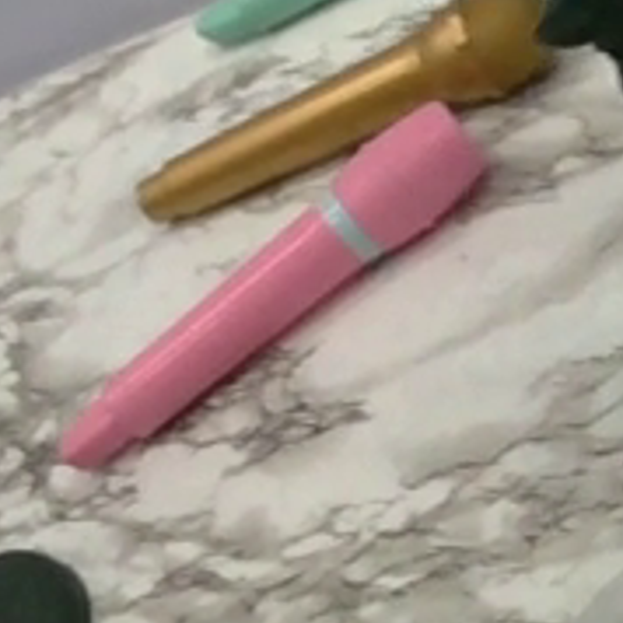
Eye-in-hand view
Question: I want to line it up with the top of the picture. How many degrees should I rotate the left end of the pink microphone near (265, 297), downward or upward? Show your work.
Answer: Ends: left (66, 463); right (466, 131)
Result: turn it up by 40 deg

